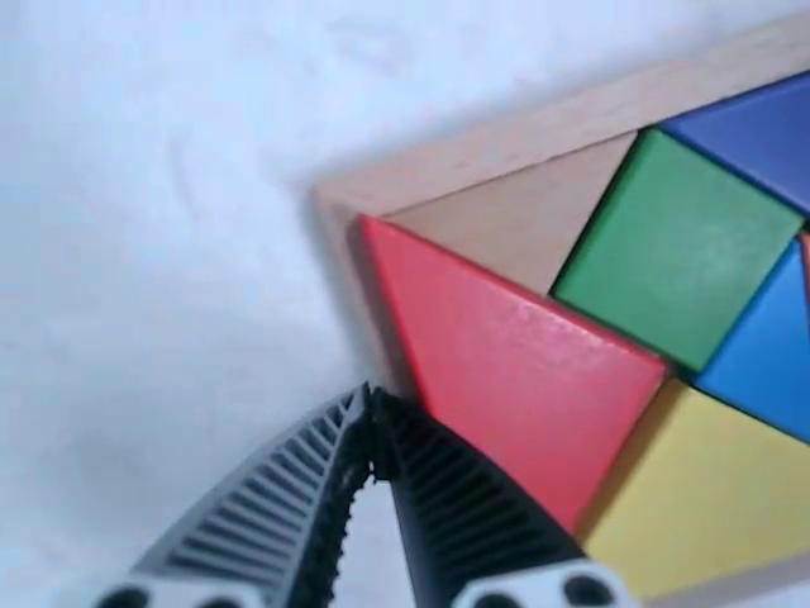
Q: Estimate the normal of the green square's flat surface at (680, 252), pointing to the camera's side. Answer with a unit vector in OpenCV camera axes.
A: x=-0.01, y=0.30, z=-0.95
